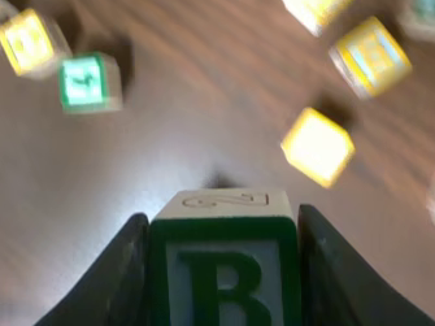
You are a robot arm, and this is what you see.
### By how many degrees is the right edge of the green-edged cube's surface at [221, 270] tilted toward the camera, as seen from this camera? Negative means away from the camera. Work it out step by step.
Normal (right, down, forward): (-0.03, 0.09, -1.00)
Result: 1

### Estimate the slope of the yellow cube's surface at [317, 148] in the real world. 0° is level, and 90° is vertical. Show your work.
Normal (right, down, forward): (-0.13, 0.12, -0.98)
Up: (-0.10, 0.10, -0.99)
Result: 2°

